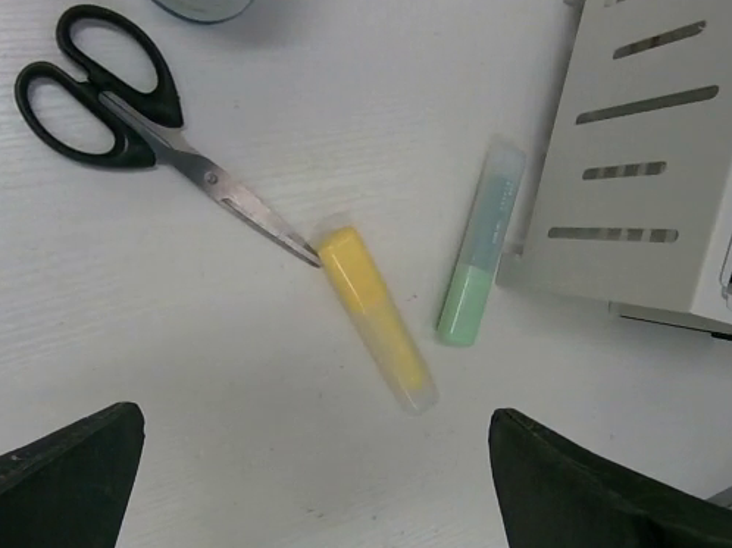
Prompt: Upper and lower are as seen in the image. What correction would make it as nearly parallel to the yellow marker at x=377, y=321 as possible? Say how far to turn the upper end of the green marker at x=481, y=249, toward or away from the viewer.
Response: Turn it 34 deg toward the viewer.

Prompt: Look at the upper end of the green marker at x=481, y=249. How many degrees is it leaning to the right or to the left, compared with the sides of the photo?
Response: 16 deg right.

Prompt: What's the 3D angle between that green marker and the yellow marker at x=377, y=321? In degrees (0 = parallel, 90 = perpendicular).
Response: 49 deg.

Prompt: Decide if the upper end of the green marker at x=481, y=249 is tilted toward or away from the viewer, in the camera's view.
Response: Away.

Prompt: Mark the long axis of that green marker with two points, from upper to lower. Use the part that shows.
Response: x=510, y=144 and x=453, y=346

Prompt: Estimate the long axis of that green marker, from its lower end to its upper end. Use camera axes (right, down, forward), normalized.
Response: [0.26, -0.96, 0.10]

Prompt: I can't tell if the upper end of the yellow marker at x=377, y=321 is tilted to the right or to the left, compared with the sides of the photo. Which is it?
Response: Left.

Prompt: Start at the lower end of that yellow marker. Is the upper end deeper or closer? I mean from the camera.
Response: Closer.

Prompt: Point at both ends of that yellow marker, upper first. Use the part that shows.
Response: x=330, y=231 and x=423, y=410

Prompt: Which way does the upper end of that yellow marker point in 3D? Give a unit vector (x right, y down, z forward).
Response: [-0.43, -0.83, -0.35]

